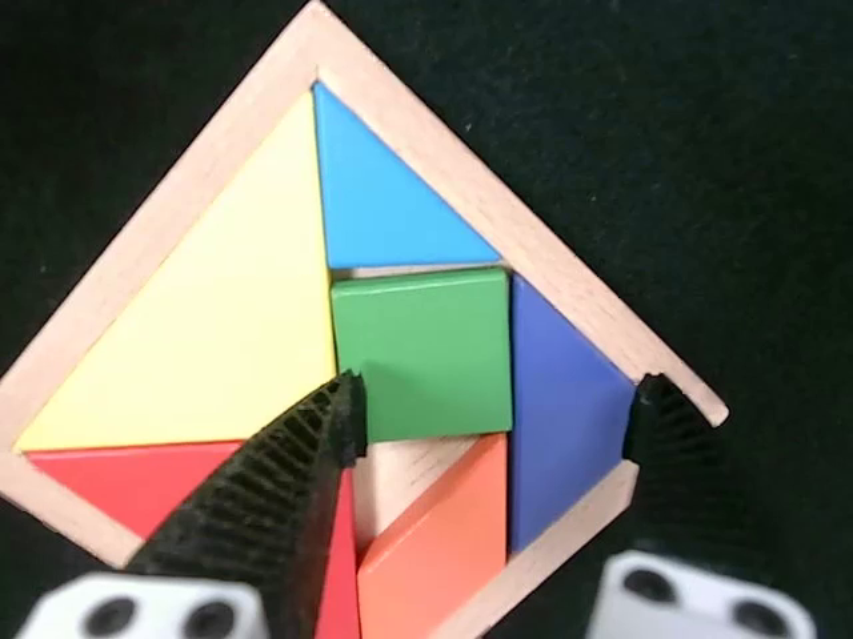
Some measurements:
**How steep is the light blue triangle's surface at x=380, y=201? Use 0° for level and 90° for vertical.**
2 degrees

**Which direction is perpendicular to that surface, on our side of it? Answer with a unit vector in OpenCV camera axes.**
x=0.10, y=0.29, z=-0.95

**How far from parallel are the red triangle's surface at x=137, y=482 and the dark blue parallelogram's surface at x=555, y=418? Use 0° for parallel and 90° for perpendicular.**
1 degree

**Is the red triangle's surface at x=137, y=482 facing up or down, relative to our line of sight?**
Down

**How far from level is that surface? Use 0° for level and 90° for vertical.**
3 degrees

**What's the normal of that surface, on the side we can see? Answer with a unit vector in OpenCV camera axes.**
x=0.09, y=0.30, z=-0.95

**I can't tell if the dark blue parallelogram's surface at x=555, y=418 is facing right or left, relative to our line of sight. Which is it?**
Right

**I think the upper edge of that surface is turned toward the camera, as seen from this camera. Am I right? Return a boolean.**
True

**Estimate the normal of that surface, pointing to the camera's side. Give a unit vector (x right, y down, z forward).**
x=0.10, y=0.28, z=-0.95

